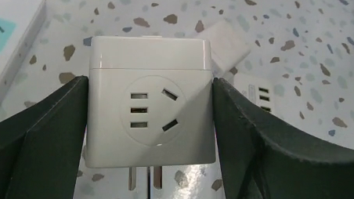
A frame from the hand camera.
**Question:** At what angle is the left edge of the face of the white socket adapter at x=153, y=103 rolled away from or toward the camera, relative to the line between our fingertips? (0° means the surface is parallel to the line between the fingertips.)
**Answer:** 7 degrees toward.

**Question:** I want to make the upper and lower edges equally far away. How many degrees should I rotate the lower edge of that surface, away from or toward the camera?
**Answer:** Turn it 1 degree away from the camera.

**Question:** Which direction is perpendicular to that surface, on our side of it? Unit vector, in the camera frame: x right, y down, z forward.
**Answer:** (0.17, -0.04, -0.98)

